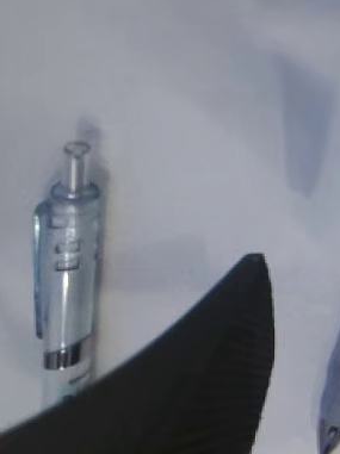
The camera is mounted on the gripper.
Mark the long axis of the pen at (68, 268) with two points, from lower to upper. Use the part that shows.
(65, 403) and (72, 142)
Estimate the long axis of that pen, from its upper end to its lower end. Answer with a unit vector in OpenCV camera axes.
x=-0.06, y=0.86, z=0.50
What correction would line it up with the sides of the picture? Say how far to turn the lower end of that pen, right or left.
turn it right by 2 degrees
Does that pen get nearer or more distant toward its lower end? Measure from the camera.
more distant
